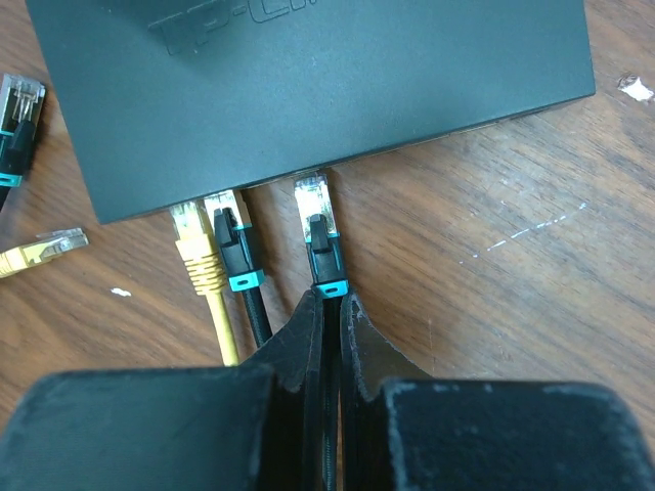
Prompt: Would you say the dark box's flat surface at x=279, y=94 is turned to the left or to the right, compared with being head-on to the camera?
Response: To the left.

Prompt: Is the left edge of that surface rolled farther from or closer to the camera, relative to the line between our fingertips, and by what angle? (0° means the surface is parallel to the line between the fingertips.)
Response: 10° farther from the camera.

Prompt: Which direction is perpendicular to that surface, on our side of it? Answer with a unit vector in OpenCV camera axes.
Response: (-0.20, 0.17, -0.97)

